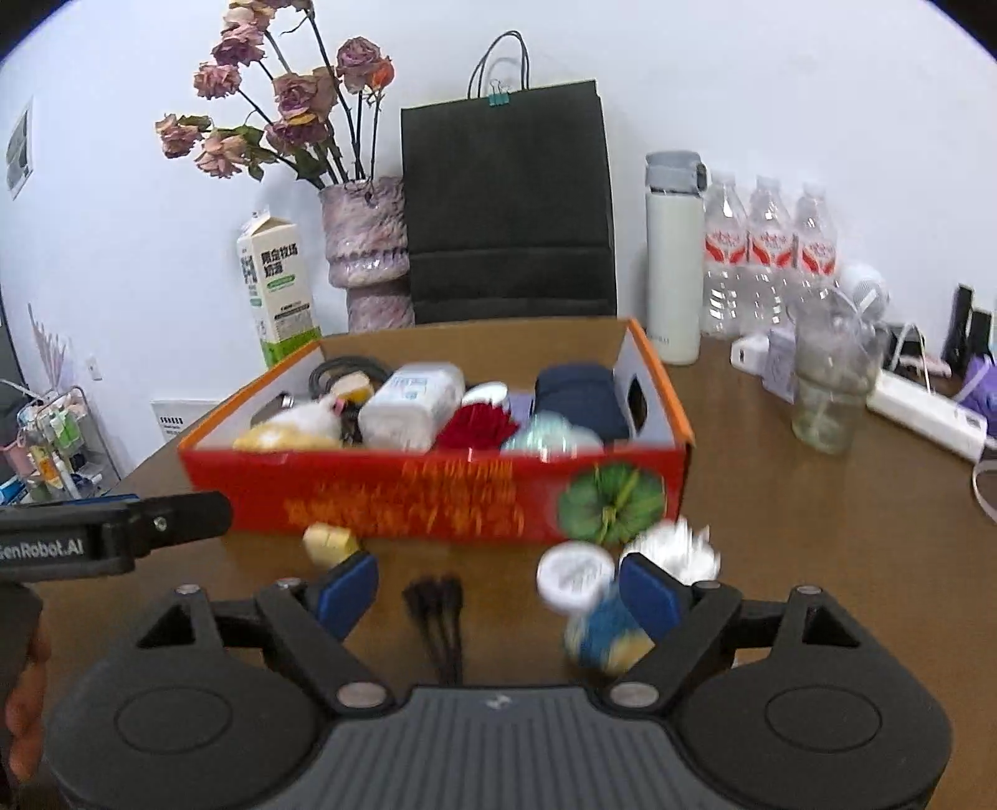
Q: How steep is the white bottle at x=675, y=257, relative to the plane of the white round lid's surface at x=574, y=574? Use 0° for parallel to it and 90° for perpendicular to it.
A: 86°
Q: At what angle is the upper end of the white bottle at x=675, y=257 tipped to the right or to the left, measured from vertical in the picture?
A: left by 1°
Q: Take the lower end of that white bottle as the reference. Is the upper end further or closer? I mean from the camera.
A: closer
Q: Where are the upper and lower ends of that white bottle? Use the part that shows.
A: x=670, y=151 and x=673, y=364
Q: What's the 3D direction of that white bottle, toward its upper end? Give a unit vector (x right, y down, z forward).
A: (-0.11, -0.90, -0.43)
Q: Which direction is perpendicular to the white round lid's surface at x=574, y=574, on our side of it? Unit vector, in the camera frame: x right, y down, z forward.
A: (-0.13, -0.86, -0.49)
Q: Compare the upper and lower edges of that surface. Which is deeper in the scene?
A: upper
